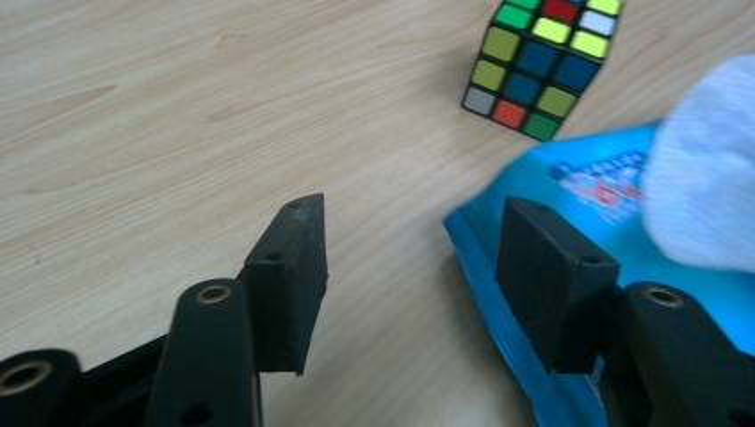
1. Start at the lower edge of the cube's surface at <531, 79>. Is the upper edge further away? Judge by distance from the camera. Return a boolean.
False
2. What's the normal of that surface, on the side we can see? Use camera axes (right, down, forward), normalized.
[-0.47, 0.75, -0.48]
